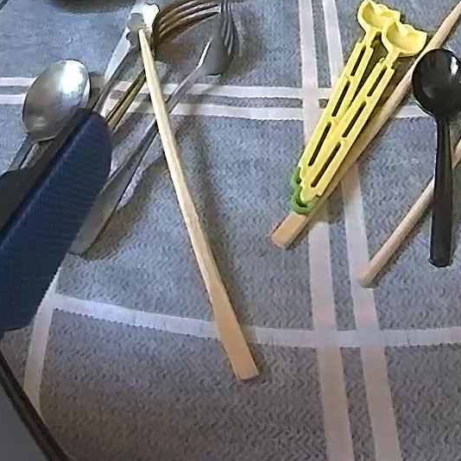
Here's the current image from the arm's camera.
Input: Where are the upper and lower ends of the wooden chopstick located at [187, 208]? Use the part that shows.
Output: [141, 30] and [249, 379]
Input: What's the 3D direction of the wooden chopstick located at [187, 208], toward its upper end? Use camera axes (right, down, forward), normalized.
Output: x=-0.29, y=-0.85, z=0.44
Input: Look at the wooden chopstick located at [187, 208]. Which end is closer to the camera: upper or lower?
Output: lower
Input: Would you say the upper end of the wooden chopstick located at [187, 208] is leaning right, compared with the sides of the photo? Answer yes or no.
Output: no
